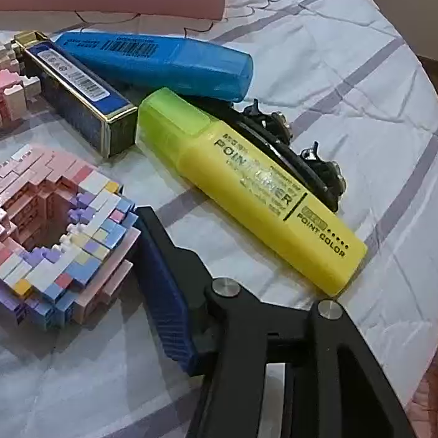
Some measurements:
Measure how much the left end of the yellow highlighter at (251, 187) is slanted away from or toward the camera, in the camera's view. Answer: 13 degrees away
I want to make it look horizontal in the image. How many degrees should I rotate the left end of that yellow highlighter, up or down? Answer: turn it 39 degrees down
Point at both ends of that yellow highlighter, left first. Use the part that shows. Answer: (141, 102) and (353, 275)
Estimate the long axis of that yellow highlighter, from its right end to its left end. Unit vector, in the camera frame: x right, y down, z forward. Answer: x=-0.74, y=-0.64, z=0.21
